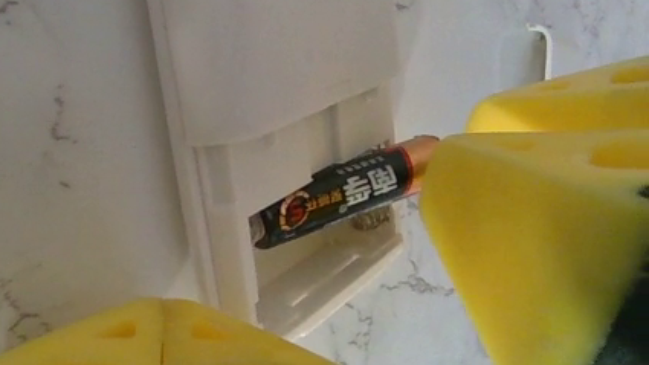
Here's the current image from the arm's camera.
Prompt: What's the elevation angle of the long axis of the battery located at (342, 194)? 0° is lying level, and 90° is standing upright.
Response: 18 degrees

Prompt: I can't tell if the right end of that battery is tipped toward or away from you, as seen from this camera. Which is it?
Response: Away

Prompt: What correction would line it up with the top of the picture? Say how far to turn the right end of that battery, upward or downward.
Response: Turn it down by 24 degrees

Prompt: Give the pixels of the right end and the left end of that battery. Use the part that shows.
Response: (443, 148) and (249, 236)

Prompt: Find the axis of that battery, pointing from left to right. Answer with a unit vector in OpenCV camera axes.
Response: x=0.75, y=-0.34, z=0.56

